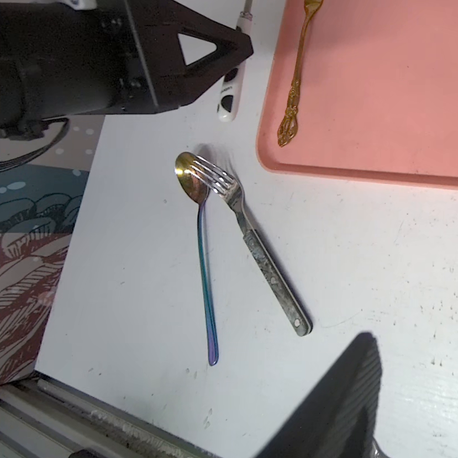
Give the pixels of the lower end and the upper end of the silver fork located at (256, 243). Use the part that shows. (305, 335) and (205, 148)
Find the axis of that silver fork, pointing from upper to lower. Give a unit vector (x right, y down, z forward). (0.35, 0.70, -0.62)
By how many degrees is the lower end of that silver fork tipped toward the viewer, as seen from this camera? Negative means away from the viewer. 38
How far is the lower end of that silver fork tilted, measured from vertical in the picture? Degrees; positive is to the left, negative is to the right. -28
